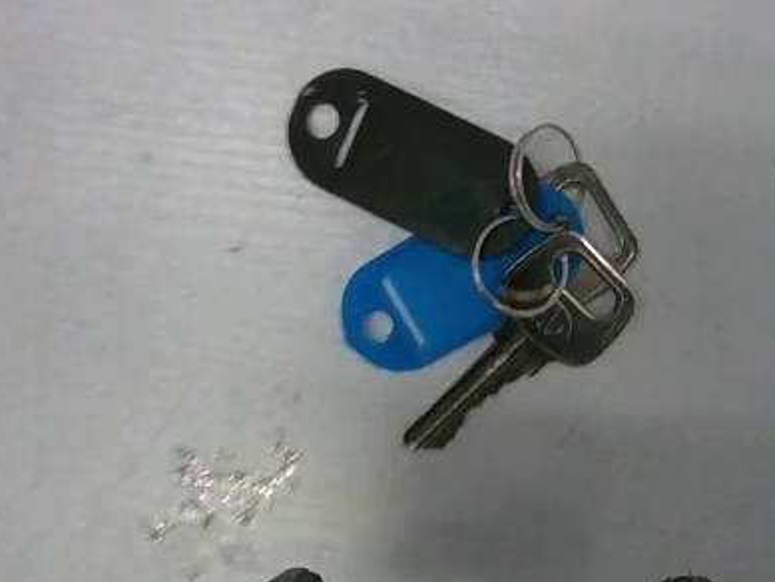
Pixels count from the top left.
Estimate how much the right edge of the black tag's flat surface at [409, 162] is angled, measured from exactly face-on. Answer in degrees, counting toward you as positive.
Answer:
11
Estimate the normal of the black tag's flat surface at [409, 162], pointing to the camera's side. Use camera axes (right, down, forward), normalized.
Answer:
x=-0.21, y=0.06, z=-0.98
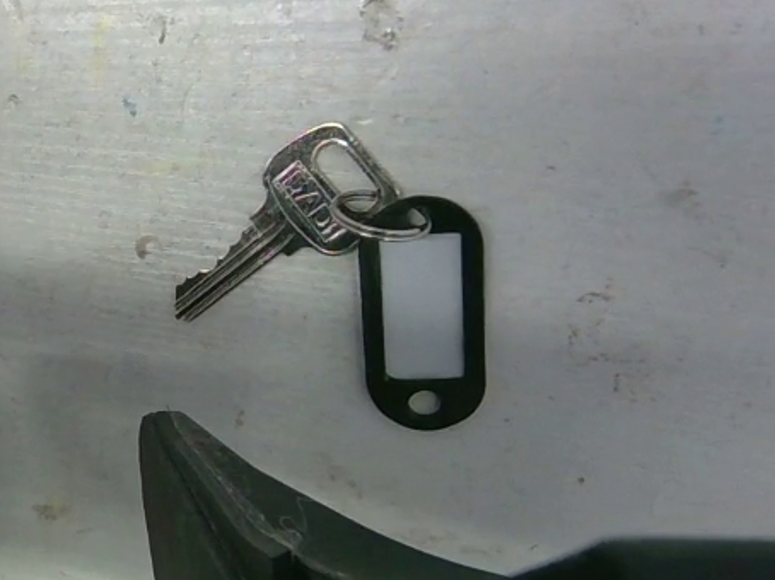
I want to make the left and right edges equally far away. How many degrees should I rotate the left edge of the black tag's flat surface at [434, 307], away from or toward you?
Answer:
0 degrees
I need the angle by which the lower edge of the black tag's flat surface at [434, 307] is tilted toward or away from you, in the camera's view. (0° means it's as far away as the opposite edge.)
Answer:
16 degrees away from me
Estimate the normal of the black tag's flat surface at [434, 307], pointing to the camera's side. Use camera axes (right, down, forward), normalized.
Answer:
x=-0.06, y=0.26, z=-0.96
